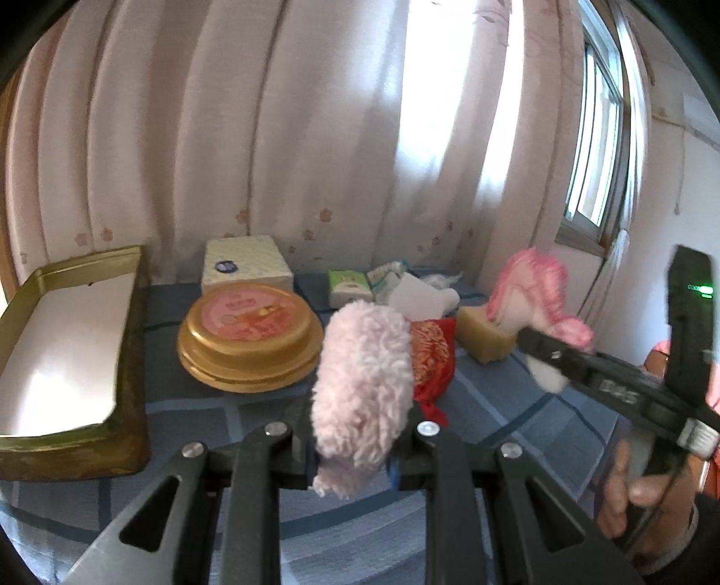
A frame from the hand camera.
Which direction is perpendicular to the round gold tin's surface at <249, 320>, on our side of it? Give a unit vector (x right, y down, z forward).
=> x=0.19, y=-0.87, z=-0.45
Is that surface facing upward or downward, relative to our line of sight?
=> upward
